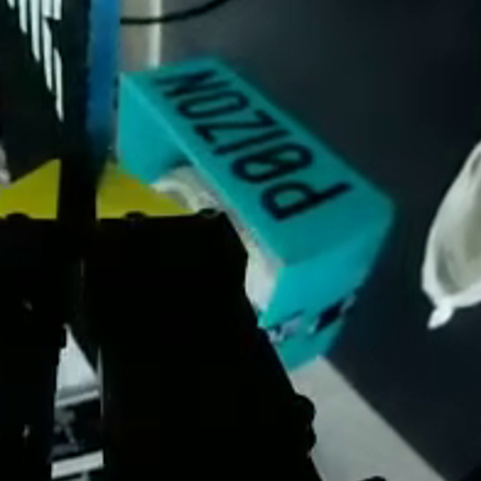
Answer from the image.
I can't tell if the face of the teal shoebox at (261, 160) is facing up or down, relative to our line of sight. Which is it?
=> up
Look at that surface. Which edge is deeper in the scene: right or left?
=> the right edge
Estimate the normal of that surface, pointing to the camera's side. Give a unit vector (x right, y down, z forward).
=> x=0.14, y=-0.67, z=-0.72
